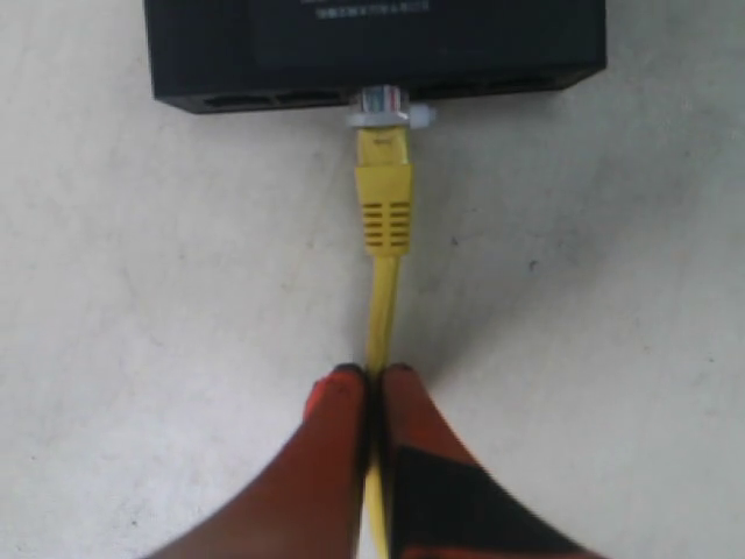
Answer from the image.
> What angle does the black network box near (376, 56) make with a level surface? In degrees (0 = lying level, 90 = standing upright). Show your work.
Ends: left (150, 65); right (607, 45)
Axis, right to left (right, down, forward): (-1.00, 0.04, -0.01)
Up: (-0.01, 0.15, -0.99)
Result: 1°
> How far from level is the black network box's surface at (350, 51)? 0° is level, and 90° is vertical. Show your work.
Normal (right, down, forward): (0.00, 0.23, -0.97)
Up: (-0.01, 0.15, -0.99)
Result: 4°
